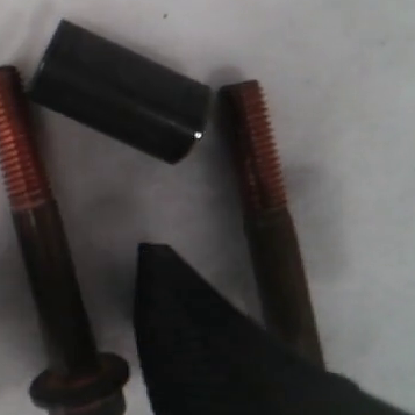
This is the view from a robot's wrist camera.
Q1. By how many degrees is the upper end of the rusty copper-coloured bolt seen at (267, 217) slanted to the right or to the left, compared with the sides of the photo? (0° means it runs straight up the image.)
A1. 12° left

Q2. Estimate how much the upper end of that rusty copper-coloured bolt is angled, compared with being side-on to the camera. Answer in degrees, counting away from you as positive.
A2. -12

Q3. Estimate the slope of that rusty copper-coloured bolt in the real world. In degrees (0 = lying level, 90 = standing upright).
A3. 3°

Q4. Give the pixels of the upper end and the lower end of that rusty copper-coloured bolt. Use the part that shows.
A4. (239, 82) and (299, 365)

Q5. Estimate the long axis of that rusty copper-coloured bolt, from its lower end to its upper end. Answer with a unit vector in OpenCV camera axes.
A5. (-0.18, -0.97, -0.17)

